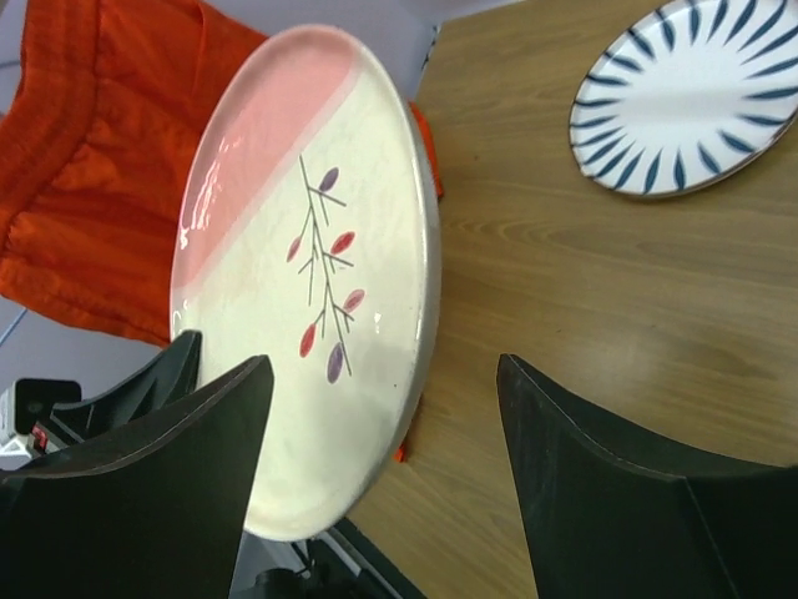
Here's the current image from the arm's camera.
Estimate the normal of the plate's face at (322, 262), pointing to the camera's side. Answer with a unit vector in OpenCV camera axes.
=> [-0.75, -0.06, -0.66]
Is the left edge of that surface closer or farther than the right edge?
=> farther
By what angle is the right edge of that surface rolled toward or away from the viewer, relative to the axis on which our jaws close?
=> toward the viewer by 48 deg
